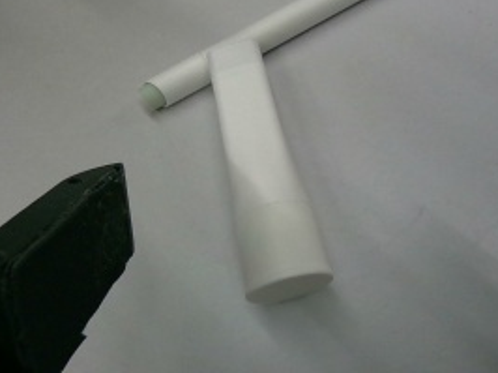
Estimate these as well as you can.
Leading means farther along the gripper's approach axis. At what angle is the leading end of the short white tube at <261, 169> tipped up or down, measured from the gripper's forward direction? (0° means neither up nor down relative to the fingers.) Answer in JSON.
{"direction": "up", "degrees": 40}
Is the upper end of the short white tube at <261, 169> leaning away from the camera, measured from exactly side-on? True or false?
true
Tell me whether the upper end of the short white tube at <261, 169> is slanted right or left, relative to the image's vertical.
left
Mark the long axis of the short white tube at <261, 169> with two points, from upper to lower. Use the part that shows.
<232, 43> and <291, 298>
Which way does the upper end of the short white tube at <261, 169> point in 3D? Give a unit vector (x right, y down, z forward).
x=-0.18, y=-0.87, z=0.46
